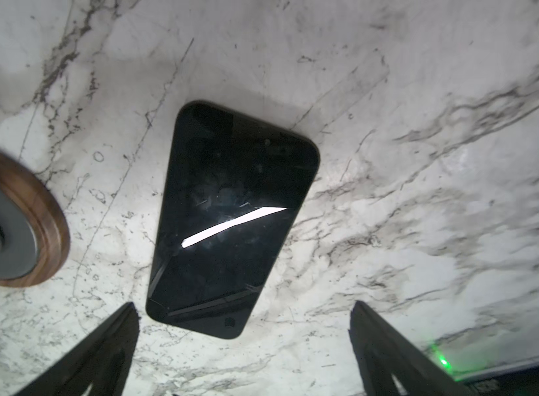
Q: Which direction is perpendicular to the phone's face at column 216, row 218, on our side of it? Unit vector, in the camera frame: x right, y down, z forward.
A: x=0.08, y=0.45, z=-0.89
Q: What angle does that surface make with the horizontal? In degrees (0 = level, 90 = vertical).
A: 1 degree.
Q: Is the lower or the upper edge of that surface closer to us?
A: Upper.
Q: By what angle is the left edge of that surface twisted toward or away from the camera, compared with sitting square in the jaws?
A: Away by 1 degree.
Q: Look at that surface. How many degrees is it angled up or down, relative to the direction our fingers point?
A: Up by 1 degree.
